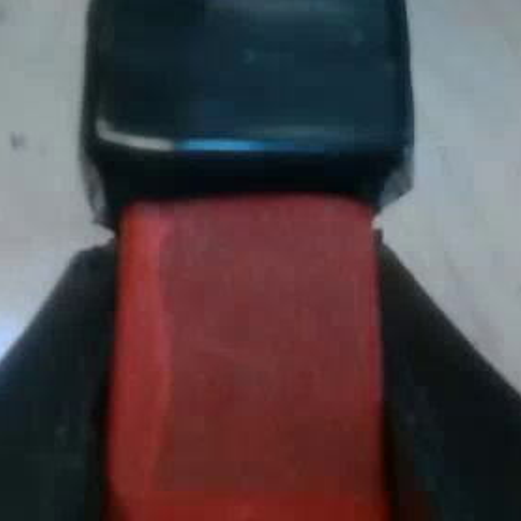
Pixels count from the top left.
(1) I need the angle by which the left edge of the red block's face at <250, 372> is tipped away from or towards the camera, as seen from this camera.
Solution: 2° towards
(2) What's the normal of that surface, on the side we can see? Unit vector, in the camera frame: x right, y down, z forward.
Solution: (0.04, -0.21, -0.98)
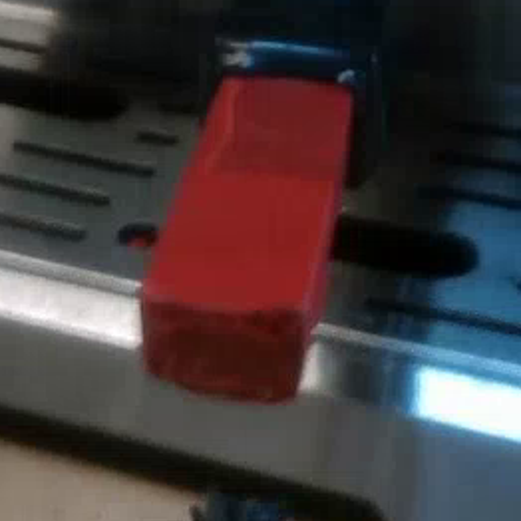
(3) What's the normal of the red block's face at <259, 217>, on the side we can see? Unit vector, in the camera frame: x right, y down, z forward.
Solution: (0.00, -0.75, -0.67)
